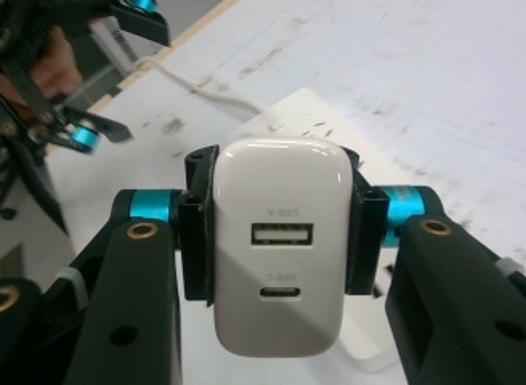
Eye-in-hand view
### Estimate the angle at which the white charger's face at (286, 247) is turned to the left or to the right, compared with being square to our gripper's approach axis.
Left by 2°

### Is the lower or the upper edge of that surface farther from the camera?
Lower

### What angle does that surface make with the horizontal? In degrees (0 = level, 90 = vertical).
53°

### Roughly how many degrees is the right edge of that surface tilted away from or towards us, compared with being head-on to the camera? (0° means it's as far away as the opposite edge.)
Away by 6°

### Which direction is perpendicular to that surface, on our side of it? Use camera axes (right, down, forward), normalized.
(0.03, 0.18, -0.98)

